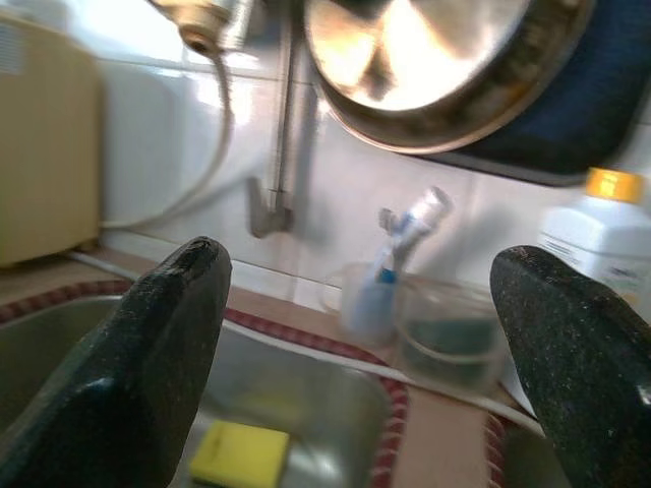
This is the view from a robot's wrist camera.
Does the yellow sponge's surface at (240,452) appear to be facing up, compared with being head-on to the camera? Yes
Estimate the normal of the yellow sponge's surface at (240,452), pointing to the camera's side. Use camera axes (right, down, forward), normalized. (0.03, -0.85, -0.53)
